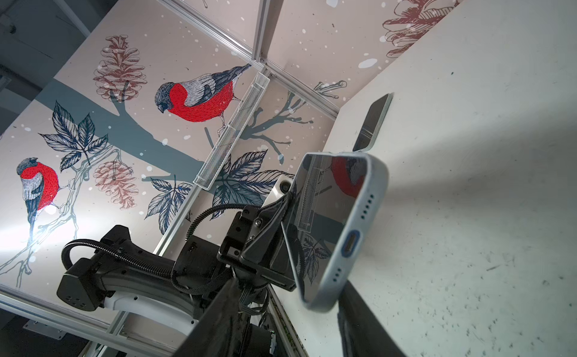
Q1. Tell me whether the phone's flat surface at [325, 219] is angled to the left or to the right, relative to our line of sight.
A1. To the left.

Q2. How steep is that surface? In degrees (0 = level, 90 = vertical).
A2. 7°.

